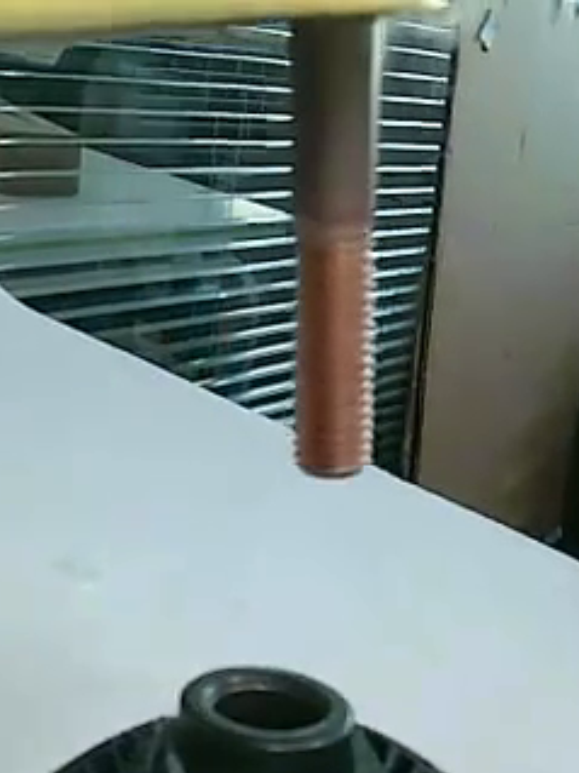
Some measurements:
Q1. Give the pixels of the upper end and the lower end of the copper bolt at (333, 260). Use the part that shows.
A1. (338, 18) and (329, 476)

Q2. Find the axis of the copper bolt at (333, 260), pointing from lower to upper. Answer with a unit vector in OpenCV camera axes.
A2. [0.00, -0.97, -0.25]

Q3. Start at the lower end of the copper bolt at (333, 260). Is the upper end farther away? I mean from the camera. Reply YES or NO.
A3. NO

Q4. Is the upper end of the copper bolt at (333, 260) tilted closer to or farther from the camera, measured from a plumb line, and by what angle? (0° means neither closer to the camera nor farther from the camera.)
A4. 4 deg farther from the camera.

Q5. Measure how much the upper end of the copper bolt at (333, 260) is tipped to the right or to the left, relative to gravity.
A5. 9 deg to the left.

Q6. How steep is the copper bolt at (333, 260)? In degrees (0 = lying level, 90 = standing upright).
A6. 80 deg.

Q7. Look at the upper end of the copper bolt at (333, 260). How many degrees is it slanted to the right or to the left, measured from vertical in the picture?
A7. 1 deg to the right.

